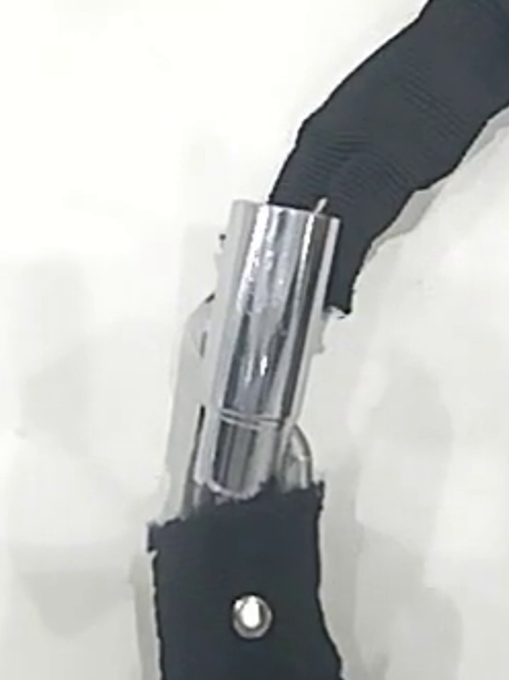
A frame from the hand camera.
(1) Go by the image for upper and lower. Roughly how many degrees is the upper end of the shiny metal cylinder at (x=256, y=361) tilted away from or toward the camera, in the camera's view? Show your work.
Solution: Ends: upper (x=287, y=204); lower (x=224, y=519)
Axis, lower to upper (right, down, forward): x=0.20, y=-0.98, z=0.04
Result: away by 1°
